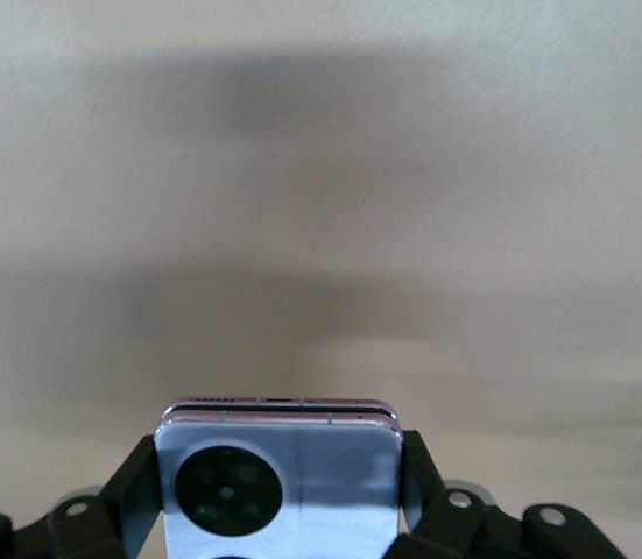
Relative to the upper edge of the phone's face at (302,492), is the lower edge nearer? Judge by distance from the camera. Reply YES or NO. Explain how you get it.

Normal (right, down, forward): [0.05, 0.23, -0.97]
Result: NO

